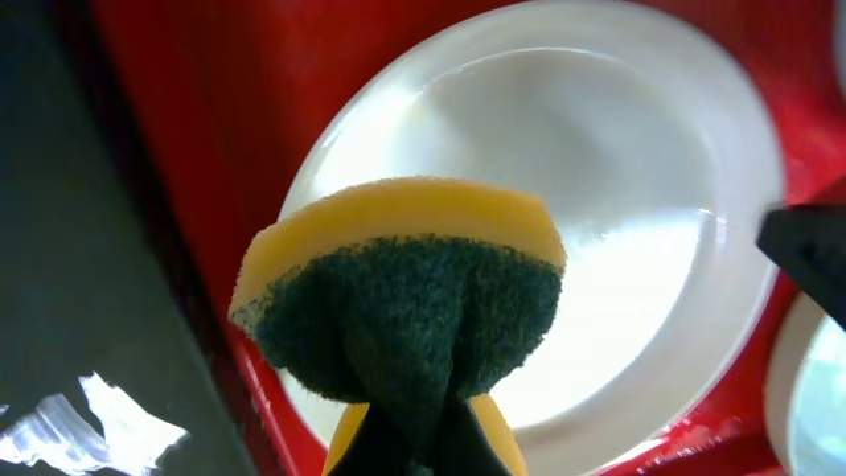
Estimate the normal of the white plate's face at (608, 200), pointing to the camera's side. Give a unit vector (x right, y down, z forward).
(0.20, 0.32, -0.93)
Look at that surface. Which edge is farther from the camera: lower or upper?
lower
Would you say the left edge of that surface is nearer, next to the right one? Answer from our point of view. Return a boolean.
true
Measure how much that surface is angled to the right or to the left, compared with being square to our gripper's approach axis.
12 degrees right
